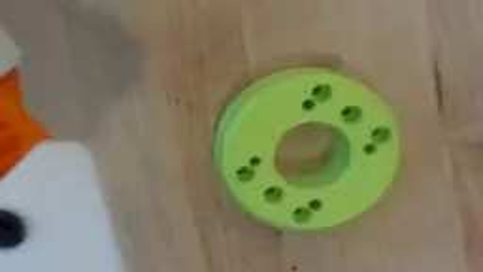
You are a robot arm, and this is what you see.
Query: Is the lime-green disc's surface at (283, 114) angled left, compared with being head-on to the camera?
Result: No.
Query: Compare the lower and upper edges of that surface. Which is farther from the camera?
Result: The lower edge.
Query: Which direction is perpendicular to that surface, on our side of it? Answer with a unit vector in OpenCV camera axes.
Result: (0.30, 0.29, -0.91)
